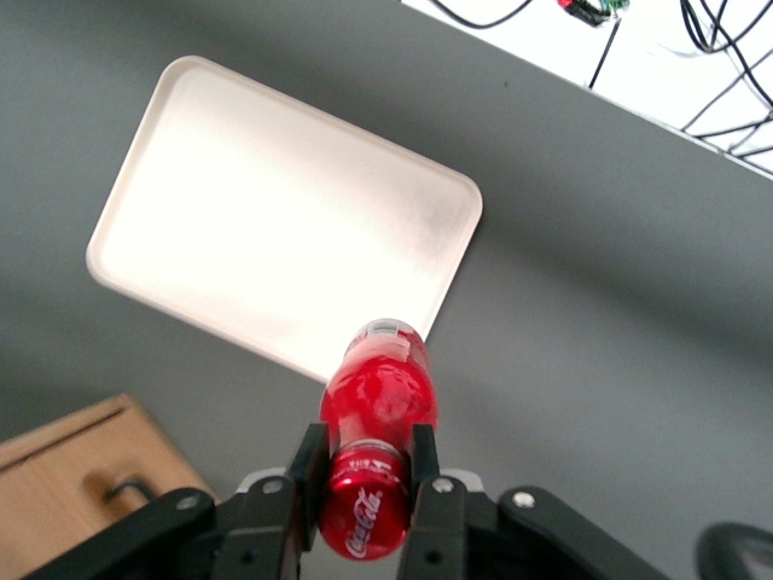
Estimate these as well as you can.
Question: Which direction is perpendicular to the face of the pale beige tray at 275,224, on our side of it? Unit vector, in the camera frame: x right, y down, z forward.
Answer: (0.01, 0.03, -1.00)

